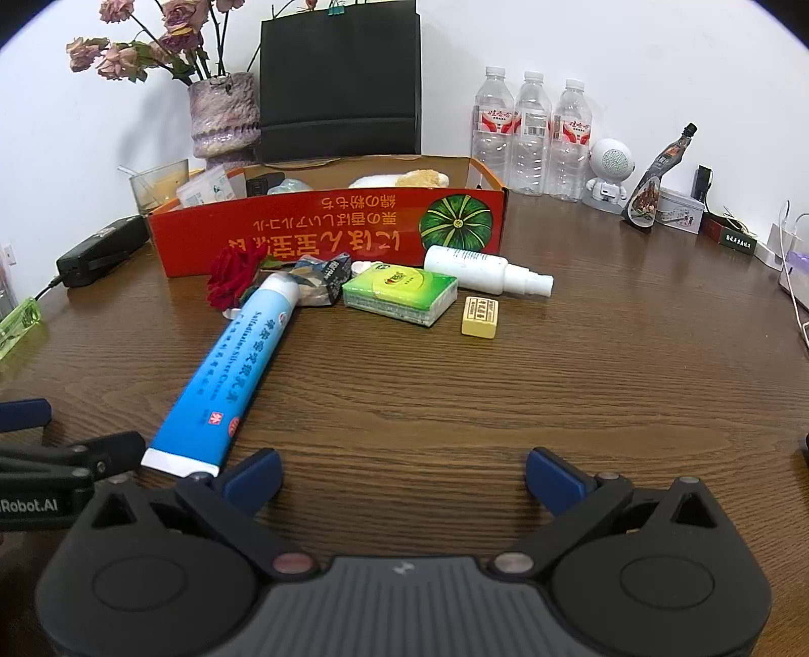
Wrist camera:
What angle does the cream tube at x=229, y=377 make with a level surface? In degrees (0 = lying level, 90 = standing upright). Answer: 8 degrees
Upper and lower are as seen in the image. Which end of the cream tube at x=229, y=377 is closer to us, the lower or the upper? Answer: lower
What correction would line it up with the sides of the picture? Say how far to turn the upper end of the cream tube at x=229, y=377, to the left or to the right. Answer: turn it left by 29 degrees
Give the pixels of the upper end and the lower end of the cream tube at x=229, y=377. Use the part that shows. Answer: x=293, y=274 and x=174, y=485
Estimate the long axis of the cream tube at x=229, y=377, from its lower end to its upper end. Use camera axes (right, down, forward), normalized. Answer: [0.16, -0.65, 0.74]
